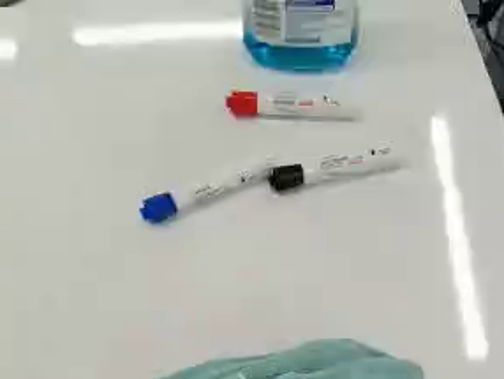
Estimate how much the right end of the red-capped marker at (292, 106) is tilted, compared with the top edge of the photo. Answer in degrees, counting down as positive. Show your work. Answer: Ends: right (357, 111); left (226, 102)
Result: 4
